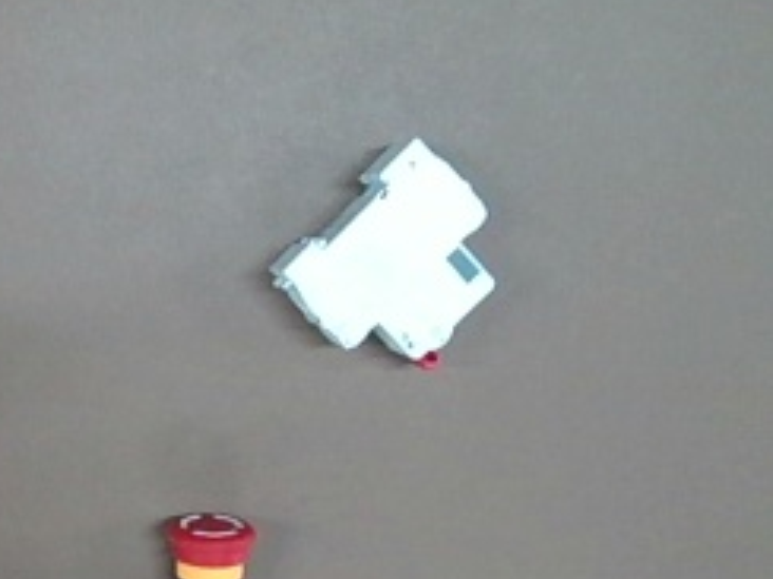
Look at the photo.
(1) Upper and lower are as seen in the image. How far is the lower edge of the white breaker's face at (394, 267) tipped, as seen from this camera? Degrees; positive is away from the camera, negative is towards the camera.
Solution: 2
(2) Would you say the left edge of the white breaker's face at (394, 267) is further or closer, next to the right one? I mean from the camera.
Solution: Closer.
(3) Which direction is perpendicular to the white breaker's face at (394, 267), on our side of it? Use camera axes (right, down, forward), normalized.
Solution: [0.25, 0.05, -0.97]
